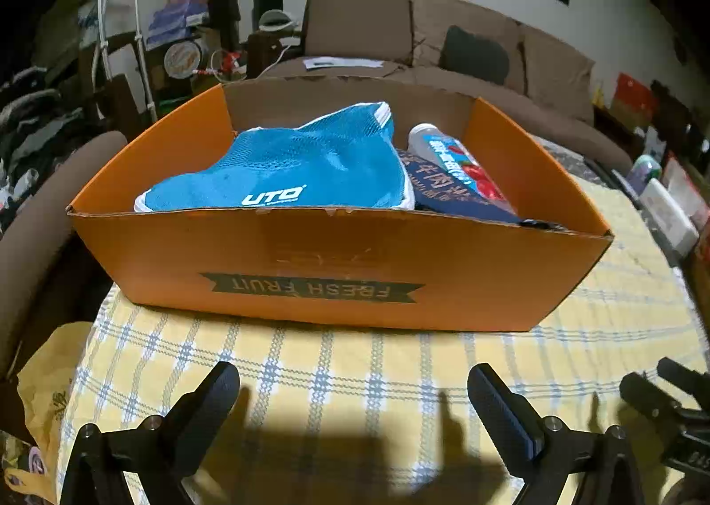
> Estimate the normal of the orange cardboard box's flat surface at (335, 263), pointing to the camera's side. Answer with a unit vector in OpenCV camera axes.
[-0.03, 0.77, -0.64]
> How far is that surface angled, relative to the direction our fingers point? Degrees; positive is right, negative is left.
-3
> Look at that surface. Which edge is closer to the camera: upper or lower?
the upper edge
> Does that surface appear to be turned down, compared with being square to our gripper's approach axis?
yes
